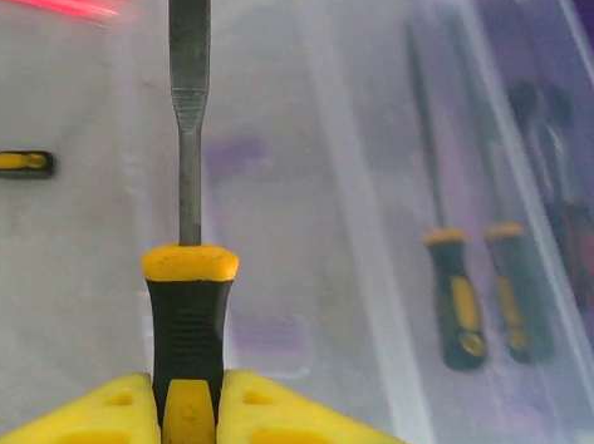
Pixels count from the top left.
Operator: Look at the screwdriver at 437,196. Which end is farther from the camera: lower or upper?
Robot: upper
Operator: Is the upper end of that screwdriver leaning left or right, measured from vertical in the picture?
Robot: left
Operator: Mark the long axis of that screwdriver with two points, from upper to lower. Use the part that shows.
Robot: 407,27 and 467,369
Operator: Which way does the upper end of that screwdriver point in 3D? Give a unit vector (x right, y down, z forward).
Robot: (-0.01, -0.87, 0.49)
